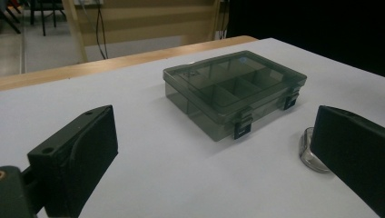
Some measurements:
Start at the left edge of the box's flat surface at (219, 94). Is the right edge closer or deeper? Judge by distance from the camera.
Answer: deeper
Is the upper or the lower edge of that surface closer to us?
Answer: lower
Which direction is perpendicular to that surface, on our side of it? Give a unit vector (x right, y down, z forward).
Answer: (0.08, -0.81, -0.58)
